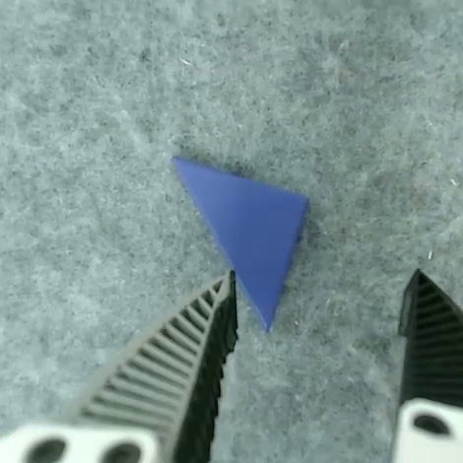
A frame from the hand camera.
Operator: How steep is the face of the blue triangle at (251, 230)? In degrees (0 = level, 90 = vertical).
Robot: 3 degrees
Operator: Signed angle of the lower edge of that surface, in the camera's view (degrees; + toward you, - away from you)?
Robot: -2
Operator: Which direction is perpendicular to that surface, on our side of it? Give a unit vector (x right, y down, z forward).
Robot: [-0.01, 0.04, -1.00]
